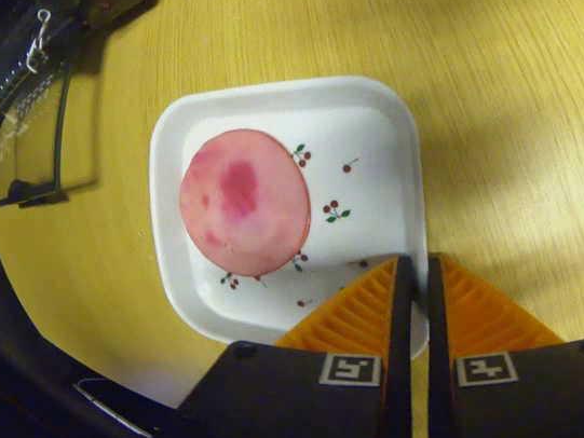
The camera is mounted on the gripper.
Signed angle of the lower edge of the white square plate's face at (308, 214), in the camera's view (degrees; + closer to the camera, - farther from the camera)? -7
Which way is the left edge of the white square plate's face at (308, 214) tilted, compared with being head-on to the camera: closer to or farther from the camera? farther
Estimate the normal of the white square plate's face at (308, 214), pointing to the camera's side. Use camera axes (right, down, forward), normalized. (-0.42, 0.13, -0.90)
